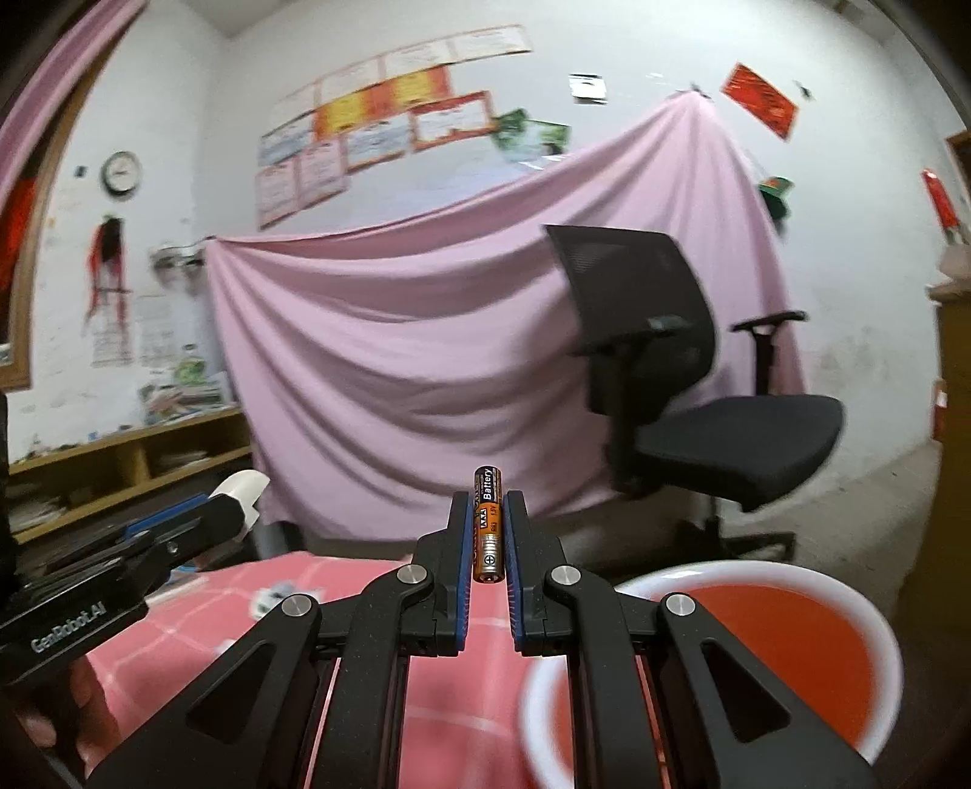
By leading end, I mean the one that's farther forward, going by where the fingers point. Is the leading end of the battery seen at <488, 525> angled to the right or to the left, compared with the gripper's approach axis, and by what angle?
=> 0 degrees
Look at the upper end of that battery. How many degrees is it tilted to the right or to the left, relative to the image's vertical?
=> 1 degree left
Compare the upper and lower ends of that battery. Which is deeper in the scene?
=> upper
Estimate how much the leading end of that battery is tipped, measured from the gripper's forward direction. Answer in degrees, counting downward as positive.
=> -19
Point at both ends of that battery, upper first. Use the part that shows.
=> <487, 466> and <489, 583>
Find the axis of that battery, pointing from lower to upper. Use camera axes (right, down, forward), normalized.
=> x=-0.01, y=-0.54, z=0.84
